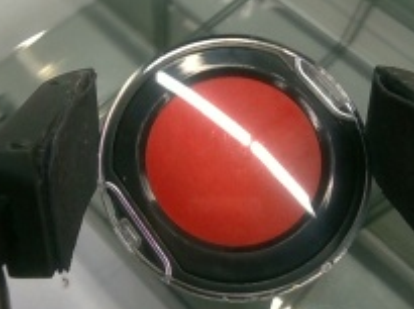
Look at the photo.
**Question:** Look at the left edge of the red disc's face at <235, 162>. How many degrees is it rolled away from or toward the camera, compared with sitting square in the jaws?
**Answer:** away by 2°

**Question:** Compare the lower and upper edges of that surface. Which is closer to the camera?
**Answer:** lower

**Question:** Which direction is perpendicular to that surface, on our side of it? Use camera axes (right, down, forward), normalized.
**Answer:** (-0.02, -0.24, -0.97)

